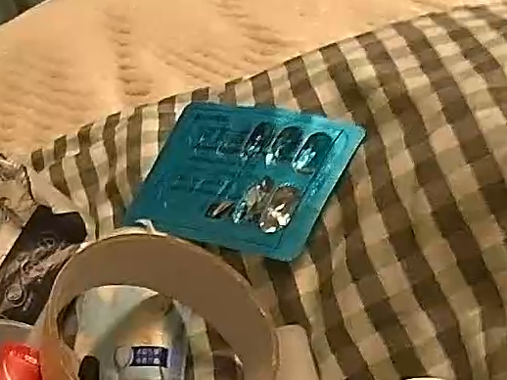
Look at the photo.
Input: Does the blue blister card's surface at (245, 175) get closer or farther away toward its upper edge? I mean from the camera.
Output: farther away
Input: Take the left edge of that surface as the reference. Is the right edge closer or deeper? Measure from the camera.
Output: closer
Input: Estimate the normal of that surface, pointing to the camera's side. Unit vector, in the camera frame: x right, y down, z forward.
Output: [-0.42, -0.52, -0.75]
